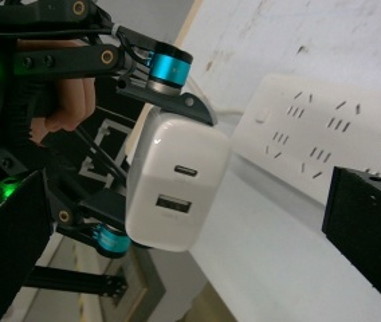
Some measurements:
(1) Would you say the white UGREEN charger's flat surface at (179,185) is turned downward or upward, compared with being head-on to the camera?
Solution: downward
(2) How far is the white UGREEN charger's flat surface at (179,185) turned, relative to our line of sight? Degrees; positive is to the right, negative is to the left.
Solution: 4
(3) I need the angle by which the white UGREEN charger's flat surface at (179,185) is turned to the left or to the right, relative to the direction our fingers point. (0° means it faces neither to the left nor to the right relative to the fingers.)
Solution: to the left by 1°
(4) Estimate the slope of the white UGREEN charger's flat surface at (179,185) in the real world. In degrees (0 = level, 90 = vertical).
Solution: 68°
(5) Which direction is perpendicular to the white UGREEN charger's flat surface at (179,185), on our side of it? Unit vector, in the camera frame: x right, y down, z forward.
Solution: (0.10, 0.26, -0.96)
